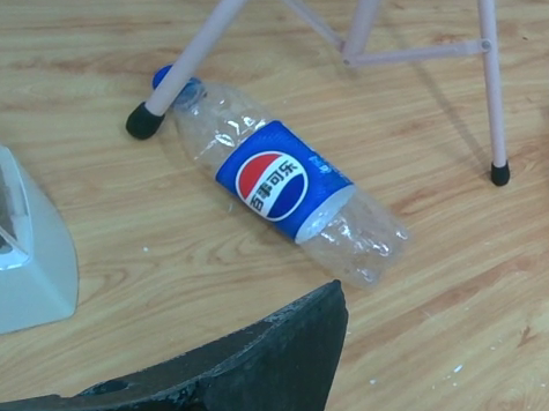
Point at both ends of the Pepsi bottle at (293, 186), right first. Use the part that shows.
(387, 270) and (182, 87)
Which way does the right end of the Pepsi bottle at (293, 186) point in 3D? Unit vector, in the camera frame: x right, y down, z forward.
[0.67, 0.65, -0.37]
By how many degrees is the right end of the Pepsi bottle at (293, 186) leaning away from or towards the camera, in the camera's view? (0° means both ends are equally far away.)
23° towards.
